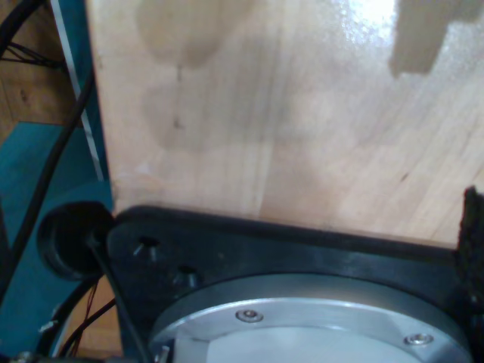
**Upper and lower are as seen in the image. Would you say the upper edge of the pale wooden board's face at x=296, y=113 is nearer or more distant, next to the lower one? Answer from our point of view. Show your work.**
Normal (right, down, forward): (-0.09, 0.68, -0.73)
Result: nearer

